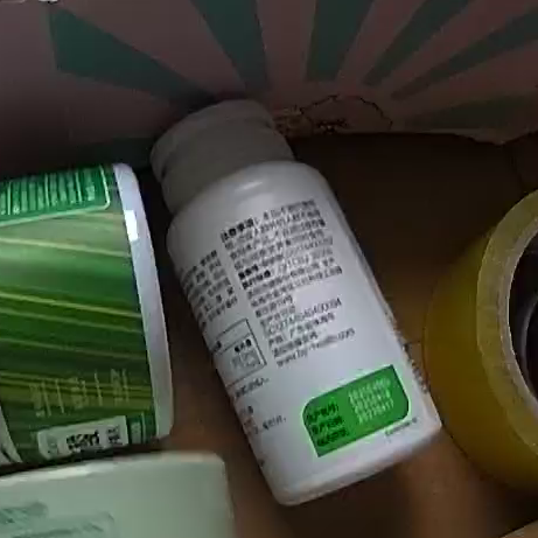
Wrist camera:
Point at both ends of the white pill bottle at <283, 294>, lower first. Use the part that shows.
<363, 478> and <200, 111>
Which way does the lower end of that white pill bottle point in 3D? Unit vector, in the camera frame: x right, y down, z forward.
(0.38, 0.87, -0.31)
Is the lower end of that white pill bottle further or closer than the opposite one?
Closer
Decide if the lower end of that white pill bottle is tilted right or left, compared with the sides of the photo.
Right
